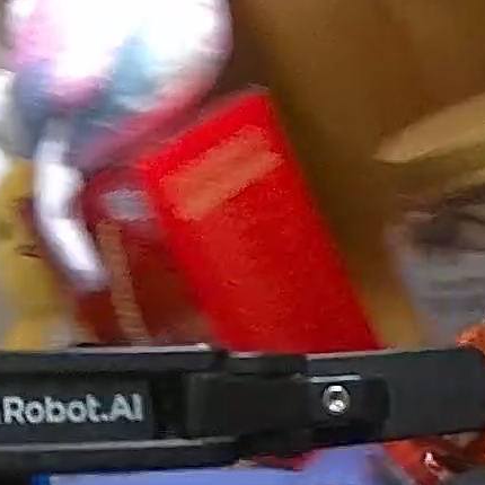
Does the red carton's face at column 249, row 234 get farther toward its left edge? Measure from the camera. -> No
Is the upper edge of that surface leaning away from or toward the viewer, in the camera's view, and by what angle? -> Away by 6 degrees
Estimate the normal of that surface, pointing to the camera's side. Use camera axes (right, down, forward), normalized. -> [0.52, -0.09, -0.85]
